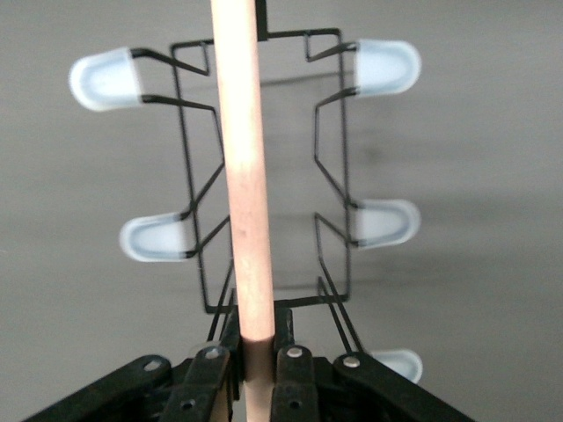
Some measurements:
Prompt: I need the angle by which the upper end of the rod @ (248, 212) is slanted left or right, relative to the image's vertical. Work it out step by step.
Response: Ends: upper (233, 0); lower (263, 421)
Result: 4 deg left.

